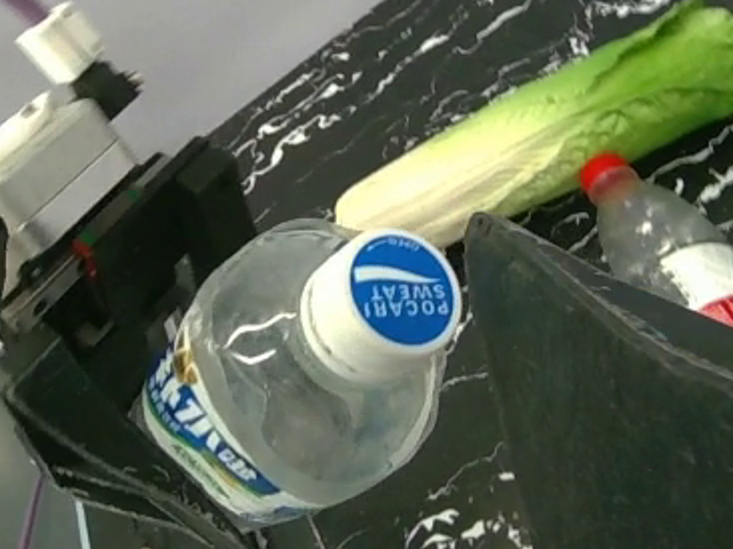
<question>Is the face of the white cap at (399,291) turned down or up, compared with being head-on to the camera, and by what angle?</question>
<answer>18° up</answer>
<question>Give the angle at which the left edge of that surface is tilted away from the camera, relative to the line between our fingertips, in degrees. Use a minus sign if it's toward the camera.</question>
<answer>-13</answer>
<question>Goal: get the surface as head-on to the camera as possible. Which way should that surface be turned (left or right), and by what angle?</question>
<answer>turn it 23° left</answer>
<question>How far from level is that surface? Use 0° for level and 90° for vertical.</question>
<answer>47°</answer>
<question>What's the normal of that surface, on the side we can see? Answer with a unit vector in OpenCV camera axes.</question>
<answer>[0.34, -0.30, -0.89]</answer>
